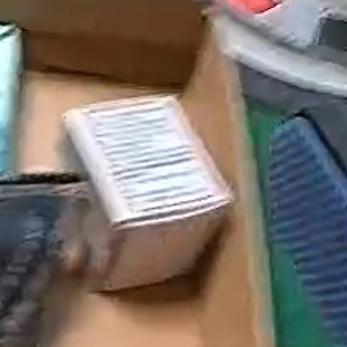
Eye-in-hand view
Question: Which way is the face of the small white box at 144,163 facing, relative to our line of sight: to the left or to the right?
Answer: Right

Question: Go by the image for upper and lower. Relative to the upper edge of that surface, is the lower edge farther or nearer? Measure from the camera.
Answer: Nearer

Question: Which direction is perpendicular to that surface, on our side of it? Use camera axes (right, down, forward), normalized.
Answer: (0.25, -0.66, -0.70)

